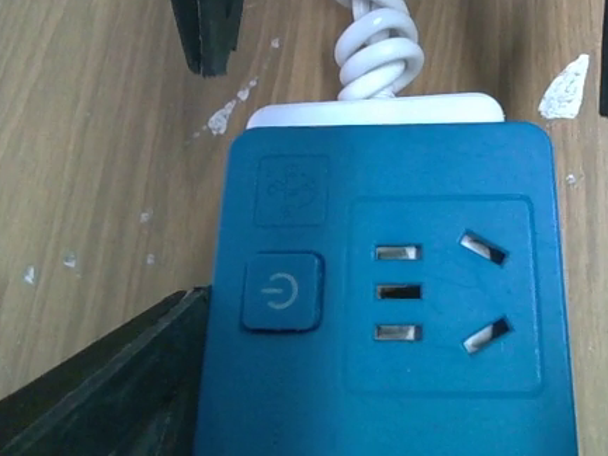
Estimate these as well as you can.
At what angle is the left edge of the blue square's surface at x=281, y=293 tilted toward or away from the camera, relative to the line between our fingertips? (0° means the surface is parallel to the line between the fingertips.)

away by 5°

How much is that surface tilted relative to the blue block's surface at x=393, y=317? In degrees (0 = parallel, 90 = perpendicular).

2°

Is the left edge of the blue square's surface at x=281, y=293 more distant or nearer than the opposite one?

more distant

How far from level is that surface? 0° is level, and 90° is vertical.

1°

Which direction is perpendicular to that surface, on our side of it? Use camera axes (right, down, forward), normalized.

[-0.29, -0.16, -0.94]

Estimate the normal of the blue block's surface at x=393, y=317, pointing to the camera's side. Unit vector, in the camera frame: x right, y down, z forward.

[-0.25, -0.18, -0.95]

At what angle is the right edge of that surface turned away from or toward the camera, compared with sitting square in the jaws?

toward by 2°

